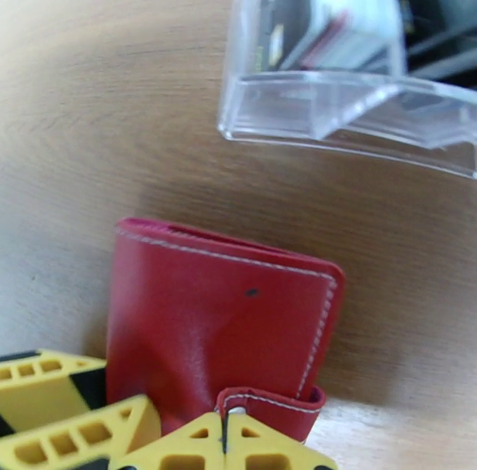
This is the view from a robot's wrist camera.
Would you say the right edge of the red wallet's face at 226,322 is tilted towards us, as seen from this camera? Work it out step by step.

Normal (right, down, forward): (-0.17, 0.03, -0.98)
Result: Yes.

